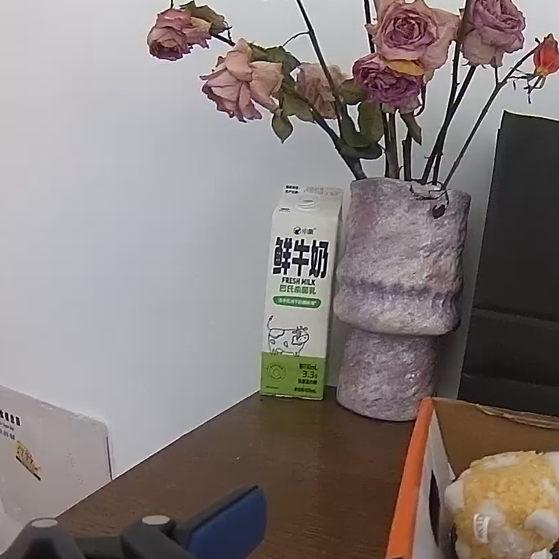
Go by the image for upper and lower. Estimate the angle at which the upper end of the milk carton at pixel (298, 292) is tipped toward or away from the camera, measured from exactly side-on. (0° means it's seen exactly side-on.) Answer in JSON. {"direction": "toward", "degrees": 5}
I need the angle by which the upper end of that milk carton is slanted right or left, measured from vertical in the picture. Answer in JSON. {"direction": "right", "degrees": 3}
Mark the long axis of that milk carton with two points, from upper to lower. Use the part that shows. (305, 185) and (295, 398)
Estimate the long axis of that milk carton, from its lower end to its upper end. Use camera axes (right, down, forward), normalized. x=0.04, y=-1.00, z=-0.06
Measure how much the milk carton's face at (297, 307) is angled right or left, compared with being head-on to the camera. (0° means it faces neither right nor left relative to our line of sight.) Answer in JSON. {"direction": "left", "degrees": 10}
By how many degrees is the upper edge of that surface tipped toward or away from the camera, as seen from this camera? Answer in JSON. {"direction": "toward", "degrees": 6}
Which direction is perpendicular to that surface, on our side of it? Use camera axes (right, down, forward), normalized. x=-0.20, y=0.06, z=-0.98
